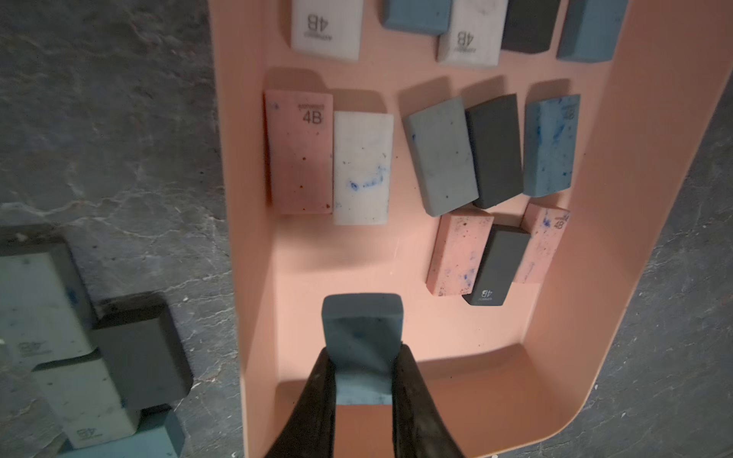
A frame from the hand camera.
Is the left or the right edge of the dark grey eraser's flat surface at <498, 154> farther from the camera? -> the right edge
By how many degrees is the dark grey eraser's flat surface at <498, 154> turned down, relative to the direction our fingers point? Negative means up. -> -7
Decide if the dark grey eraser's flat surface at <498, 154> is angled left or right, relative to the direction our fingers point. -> right
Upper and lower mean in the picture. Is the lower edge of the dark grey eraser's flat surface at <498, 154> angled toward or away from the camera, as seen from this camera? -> away from the camera
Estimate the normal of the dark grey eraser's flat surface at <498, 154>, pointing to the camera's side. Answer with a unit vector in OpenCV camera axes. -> [0.26, 0.36, -0.90]
